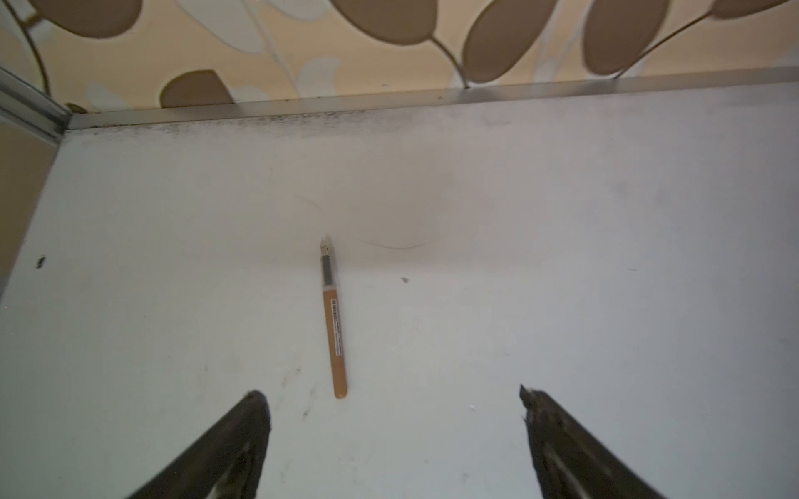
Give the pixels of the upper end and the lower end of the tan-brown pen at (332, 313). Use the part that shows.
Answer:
(323, 235) and (341, 398)
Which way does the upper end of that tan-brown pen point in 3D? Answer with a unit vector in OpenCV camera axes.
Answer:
[-0.19, -0.94, 0.29]
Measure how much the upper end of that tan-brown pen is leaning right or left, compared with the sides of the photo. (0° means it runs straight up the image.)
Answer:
6 deg left
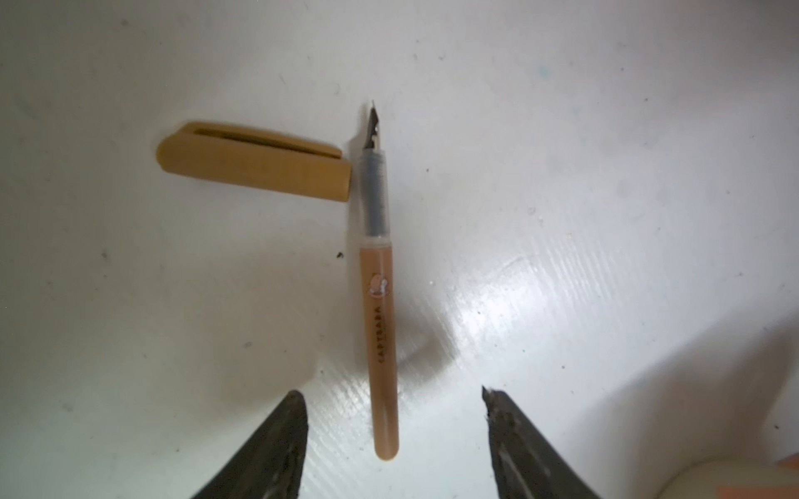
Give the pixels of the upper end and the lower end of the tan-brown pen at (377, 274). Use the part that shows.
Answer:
(368, 105) and (387, 460)
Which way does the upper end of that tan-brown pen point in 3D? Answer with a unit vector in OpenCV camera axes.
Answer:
[-0.04, -0.99, -0.14]
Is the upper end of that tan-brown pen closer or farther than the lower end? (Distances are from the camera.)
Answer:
closer
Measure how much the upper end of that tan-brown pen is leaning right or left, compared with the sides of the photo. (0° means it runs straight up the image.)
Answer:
3 deg left
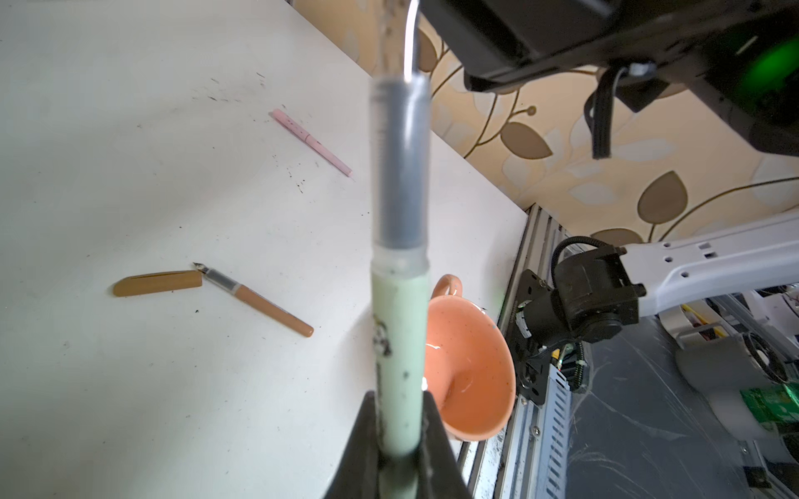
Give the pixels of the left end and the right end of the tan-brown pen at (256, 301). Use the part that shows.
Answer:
(193, 263) and (312, 334)
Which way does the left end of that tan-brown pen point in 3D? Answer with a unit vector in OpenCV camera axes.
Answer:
[-0.85, -0.52, -0.11]
